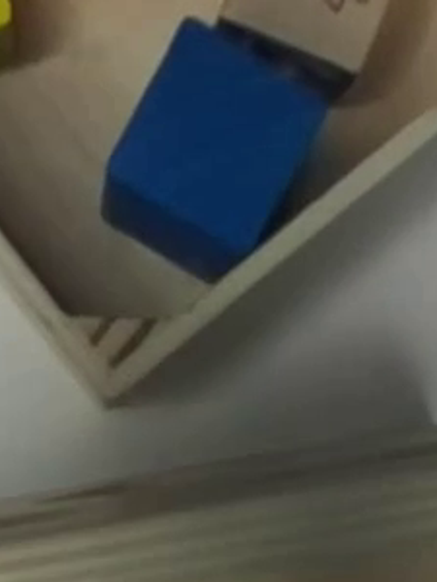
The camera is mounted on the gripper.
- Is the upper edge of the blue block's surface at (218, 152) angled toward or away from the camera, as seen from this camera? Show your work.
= Normal (right, down, forward): [0.07, -0.09, -0.99]
Result: away from the camera
